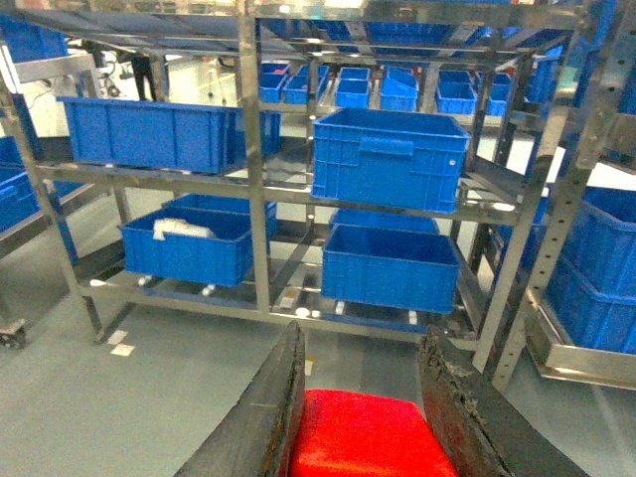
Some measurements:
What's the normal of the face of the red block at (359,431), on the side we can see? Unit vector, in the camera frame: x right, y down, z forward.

(0.03, -0.98, -0.21)

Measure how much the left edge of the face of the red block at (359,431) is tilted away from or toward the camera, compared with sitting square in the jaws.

Toward by 1 degree

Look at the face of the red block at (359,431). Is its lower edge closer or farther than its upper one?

Closer

